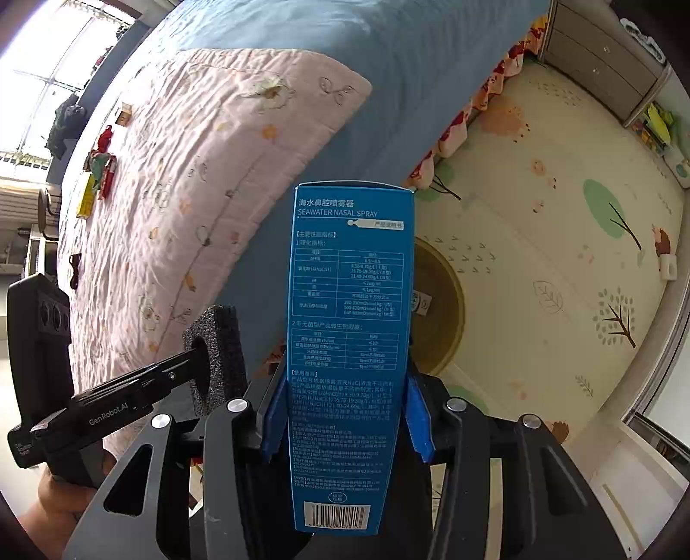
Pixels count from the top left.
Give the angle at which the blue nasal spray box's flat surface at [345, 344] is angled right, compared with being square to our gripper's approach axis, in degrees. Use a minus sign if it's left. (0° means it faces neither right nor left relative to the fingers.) 0
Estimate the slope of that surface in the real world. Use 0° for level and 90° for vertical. 20 degrees
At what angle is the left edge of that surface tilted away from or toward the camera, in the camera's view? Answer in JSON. {"direction": "none", "degrees": 0}
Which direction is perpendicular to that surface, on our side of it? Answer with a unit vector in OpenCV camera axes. x=0.01, y=-0.02, z=-1.00
